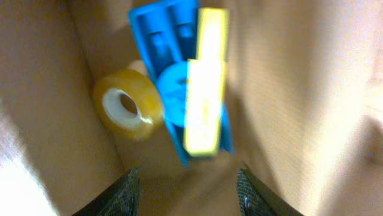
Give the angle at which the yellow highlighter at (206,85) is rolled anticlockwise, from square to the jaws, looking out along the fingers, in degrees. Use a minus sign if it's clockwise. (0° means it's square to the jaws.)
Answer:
-5
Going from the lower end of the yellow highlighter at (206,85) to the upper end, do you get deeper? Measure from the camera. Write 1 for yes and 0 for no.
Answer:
0
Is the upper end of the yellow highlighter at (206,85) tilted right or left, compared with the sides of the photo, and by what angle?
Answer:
Right by 7 degrees.
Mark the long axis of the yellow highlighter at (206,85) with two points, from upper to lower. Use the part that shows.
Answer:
(215,8) and (198,157)
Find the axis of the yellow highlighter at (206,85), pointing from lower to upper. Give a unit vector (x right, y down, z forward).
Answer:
[0.09, -0.95, -0.31]
